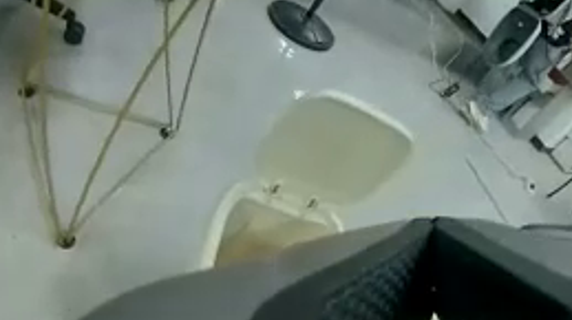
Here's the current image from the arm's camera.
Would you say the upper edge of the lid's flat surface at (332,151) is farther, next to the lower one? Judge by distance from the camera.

nope

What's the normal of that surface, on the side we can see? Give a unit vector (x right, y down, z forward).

[-0.24, 0.77, -0.59]

